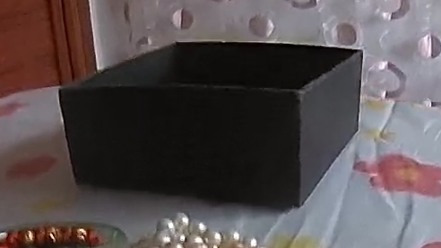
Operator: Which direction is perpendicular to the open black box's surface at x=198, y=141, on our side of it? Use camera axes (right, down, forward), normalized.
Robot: (-0.44, 0.30, -0.84)
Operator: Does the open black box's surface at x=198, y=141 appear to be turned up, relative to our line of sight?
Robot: No.
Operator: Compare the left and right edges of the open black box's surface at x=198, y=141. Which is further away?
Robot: The left edge.
